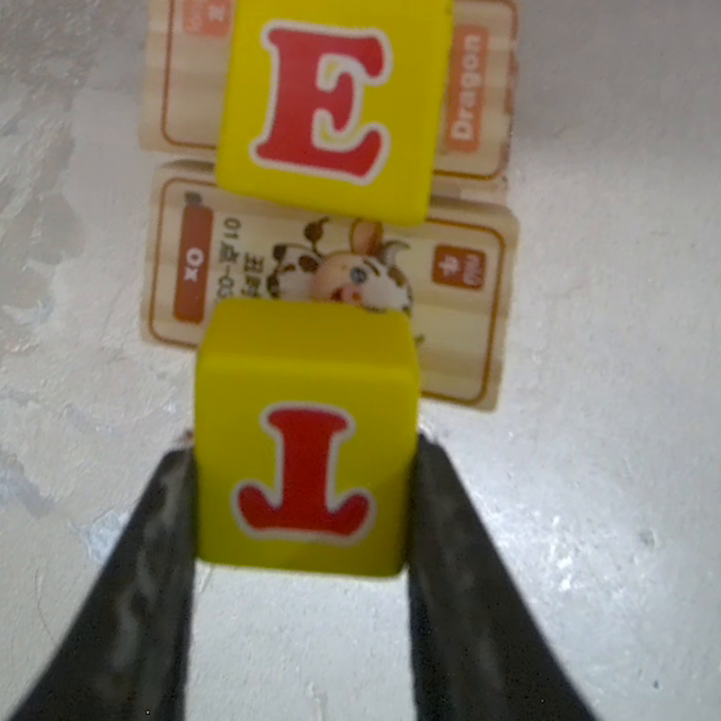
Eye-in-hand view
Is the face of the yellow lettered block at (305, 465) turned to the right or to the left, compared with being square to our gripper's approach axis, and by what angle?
Left by 4 deg.
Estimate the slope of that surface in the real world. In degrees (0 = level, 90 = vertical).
9 deg.
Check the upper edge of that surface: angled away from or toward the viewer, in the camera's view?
Toward.
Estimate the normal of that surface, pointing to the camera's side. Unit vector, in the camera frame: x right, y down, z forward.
x=0.02, y=0.45, z=-0.89
